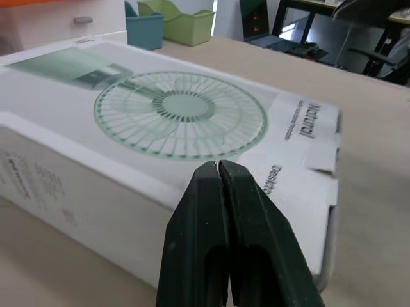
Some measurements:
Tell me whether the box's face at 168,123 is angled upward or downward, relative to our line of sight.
upward
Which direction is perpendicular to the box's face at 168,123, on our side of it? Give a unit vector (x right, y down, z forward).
(0.12, -0.77, -0.63)
